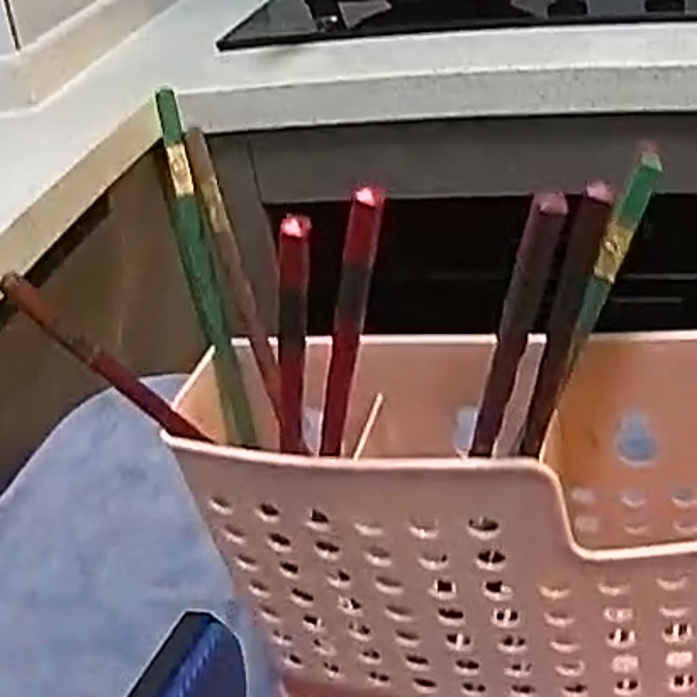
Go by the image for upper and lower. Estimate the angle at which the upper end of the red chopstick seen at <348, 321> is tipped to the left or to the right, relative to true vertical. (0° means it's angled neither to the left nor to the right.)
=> 17 degrees right
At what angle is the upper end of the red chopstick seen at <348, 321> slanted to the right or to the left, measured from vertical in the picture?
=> 9 degrees right
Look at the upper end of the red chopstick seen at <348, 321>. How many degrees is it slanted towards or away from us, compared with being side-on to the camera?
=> 43 degrees towards
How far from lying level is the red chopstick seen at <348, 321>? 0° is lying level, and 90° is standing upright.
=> 68 degrees
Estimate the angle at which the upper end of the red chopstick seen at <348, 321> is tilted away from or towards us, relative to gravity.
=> 14 degrees towards
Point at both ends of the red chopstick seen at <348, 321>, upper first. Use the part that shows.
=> <371, 186> and <329, 456>
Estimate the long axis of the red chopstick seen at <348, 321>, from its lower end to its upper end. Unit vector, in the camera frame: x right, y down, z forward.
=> (0.11, -0.71, -0.69)
